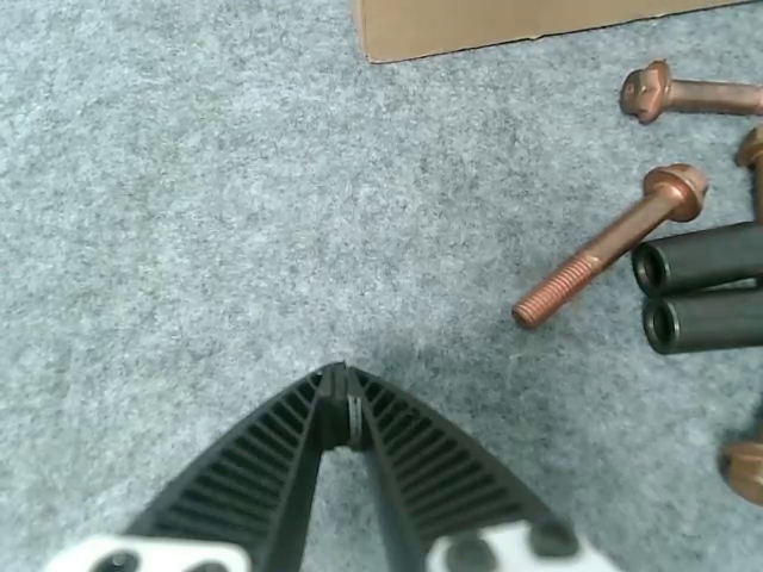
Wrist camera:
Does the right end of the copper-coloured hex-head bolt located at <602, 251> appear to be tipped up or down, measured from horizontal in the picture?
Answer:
Up
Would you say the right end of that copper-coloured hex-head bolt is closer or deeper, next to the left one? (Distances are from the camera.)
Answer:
Deeper
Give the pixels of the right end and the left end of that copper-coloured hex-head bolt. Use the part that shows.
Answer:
<700, 172> and <516, 321>
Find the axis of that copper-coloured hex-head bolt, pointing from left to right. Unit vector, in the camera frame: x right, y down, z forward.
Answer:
(0.79, -0.60, 0.16)
